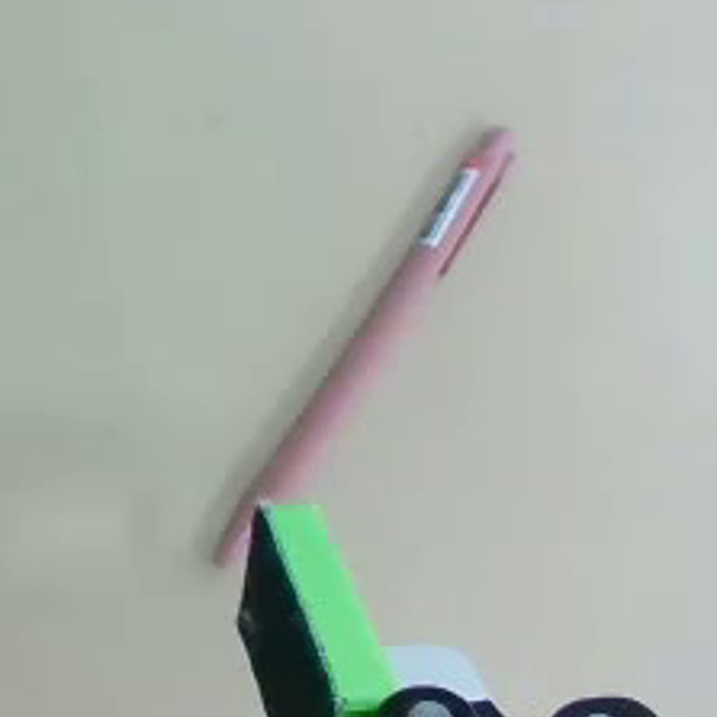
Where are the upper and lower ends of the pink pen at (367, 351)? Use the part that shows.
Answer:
(506, 132) and (217, 561)
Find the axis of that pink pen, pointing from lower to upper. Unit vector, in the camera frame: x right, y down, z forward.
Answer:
(0.54, -0.78, 0.31)
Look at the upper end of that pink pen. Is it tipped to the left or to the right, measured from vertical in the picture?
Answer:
right
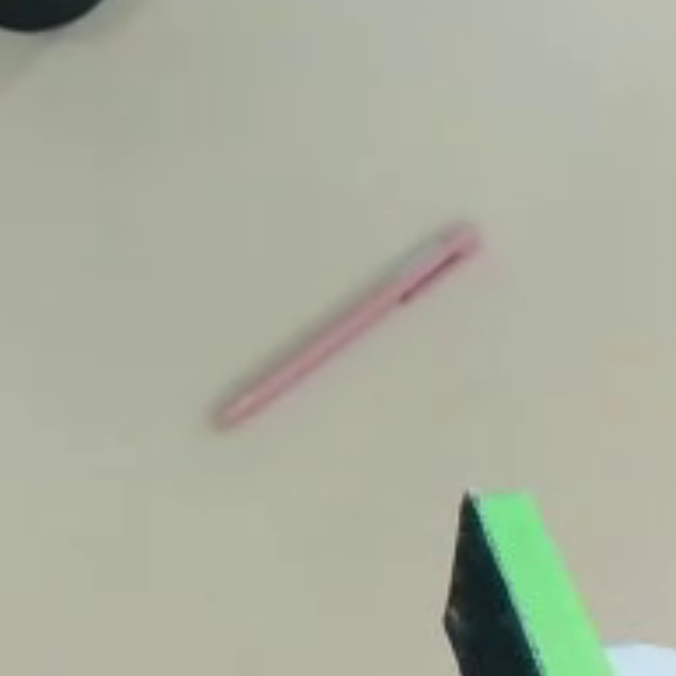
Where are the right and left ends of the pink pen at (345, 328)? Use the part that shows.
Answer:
(474, 229) and (215, 425)
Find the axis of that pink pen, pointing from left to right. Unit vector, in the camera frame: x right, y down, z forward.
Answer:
(0.78, -0.58, 0.24)
